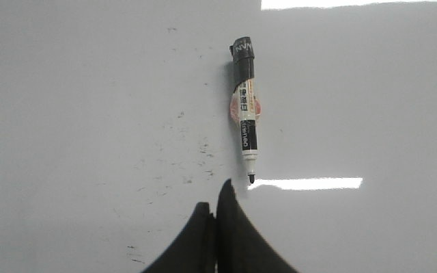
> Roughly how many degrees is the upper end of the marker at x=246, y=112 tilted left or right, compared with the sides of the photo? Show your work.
Ends: upper x=241, y=37; lower x=252, y=183
Result: 4° left
